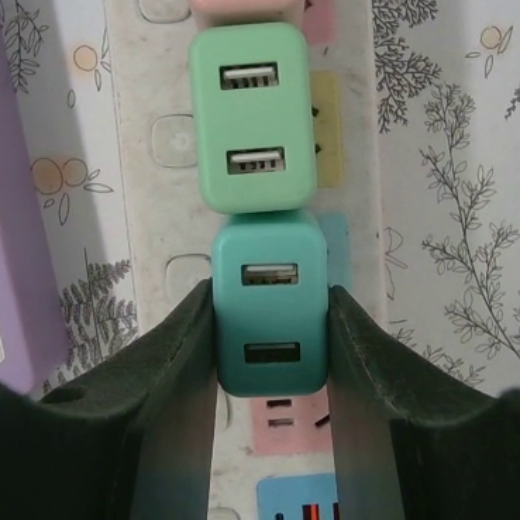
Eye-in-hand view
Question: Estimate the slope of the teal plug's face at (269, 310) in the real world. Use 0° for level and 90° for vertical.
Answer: 2°.

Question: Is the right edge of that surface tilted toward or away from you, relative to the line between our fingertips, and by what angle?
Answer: 0°.

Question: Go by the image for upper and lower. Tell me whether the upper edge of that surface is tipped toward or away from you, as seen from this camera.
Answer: Toward.

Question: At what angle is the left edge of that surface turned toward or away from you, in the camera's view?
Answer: Away by 1°.

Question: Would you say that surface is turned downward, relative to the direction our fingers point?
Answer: No.

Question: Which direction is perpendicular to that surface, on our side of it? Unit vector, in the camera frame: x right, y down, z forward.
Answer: x=-0.04, y=0.16, z=-0.99

